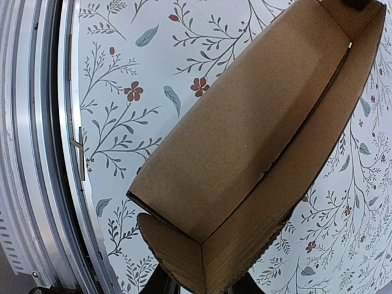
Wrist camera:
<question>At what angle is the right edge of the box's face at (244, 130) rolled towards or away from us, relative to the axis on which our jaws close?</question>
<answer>4 degrees away</answer>
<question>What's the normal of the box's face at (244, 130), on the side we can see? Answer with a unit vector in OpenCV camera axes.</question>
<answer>(0.06, 0.06, -1.00)</answer>
